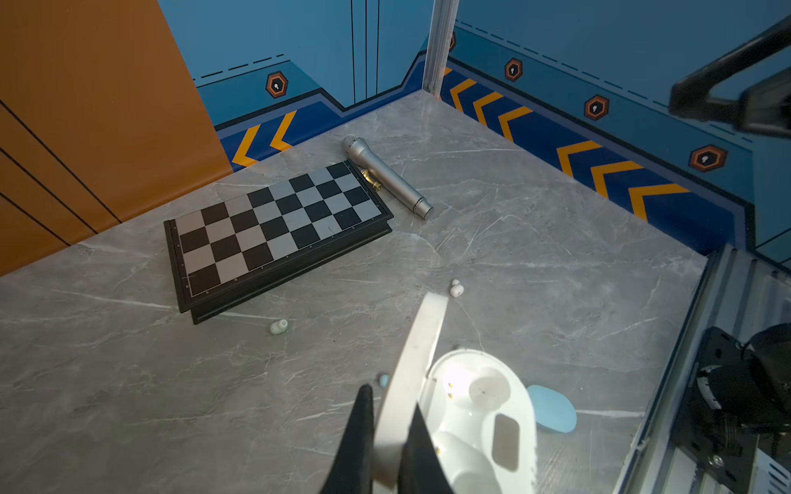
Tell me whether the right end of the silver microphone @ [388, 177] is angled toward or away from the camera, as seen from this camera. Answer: toward
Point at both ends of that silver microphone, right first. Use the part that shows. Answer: [430, 214] and [343, 138]
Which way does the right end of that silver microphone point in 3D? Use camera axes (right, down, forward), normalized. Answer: [0.70, 0.64, -0.31]
